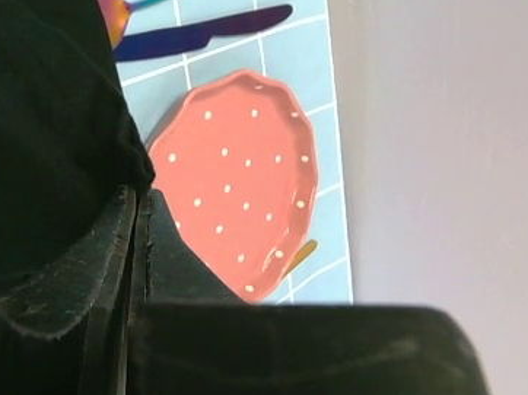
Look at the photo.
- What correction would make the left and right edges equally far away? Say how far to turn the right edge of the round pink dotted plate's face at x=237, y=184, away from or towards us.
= Turn it towards us by 47°
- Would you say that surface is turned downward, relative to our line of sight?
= Yes
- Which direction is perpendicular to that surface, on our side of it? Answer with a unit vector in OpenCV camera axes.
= (0.74, 0.20, -0.64)
